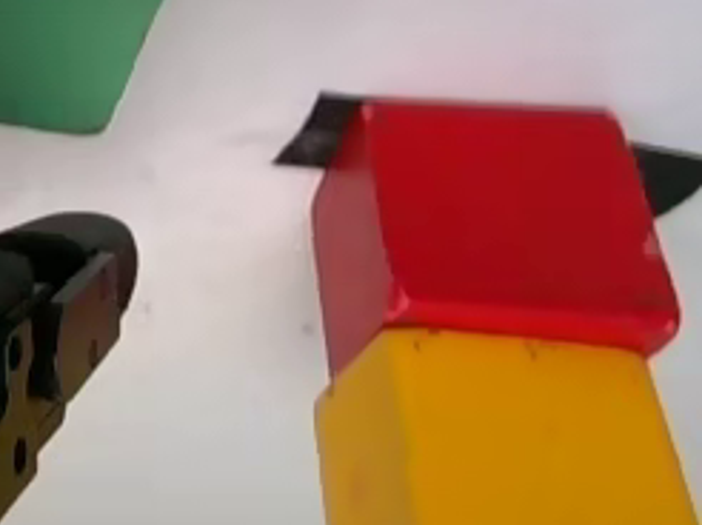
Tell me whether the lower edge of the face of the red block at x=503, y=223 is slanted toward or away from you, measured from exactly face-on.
toward
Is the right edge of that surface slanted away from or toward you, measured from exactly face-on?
away
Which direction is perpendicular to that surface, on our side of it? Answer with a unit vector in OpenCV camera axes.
x=0.24, y=-0.47, z=-0.85
